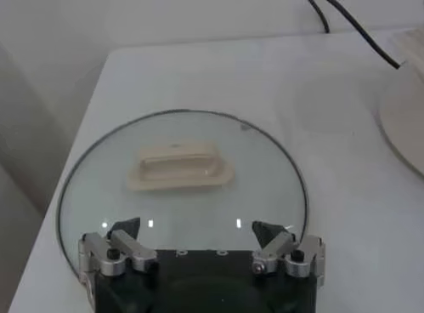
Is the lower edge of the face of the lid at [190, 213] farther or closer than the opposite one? Closer.
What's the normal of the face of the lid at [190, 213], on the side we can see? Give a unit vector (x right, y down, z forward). (0.02, -0.65, -0.76)
